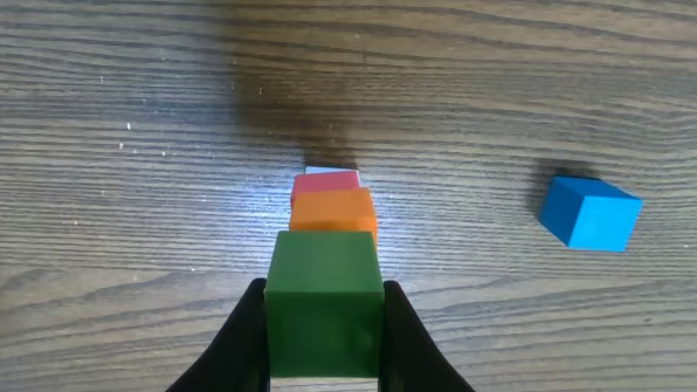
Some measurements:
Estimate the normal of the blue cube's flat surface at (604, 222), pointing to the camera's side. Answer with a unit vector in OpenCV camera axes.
(0.03, 0.35, -0.94)
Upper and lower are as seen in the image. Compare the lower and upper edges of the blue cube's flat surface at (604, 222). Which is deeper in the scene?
The lower edge.
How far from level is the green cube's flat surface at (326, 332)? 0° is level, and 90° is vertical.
7 degrees.
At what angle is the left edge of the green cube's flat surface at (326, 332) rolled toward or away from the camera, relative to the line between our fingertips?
0 degrees.
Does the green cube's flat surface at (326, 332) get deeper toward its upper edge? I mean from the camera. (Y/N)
N
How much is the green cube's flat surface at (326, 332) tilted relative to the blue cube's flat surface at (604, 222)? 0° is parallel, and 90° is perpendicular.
7 degrees.
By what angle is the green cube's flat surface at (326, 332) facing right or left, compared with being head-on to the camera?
0 degrees.
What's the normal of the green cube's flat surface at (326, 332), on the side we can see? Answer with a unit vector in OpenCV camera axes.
(0.06, 0.24, -0.97)
